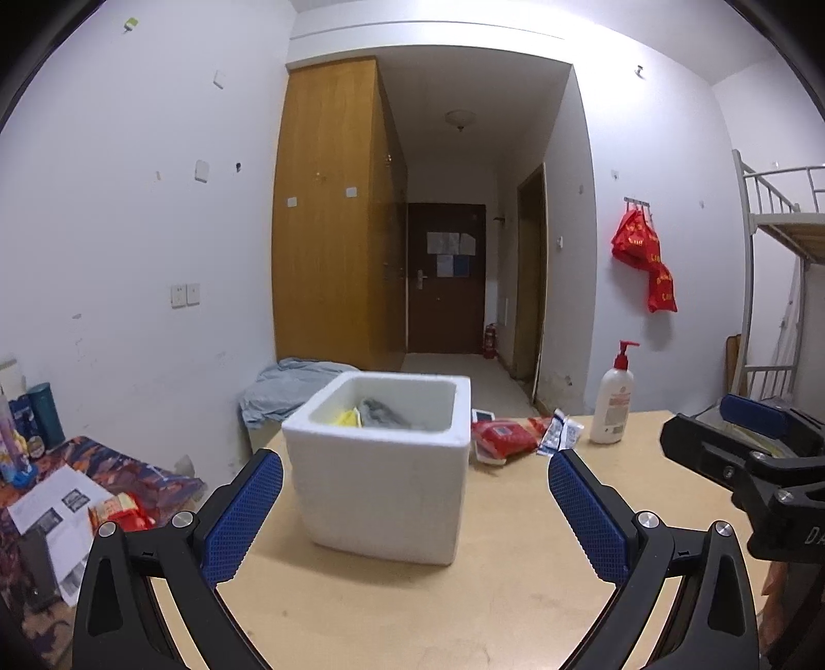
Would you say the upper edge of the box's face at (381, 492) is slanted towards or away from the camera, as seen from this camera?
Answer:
Towards the camera.
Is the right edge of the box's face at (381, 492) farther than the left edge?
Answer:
No.
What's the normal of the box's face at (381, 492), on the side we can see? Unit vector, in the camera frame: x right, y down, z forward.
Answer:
x=-0.16, y=0.18, z=-0.97
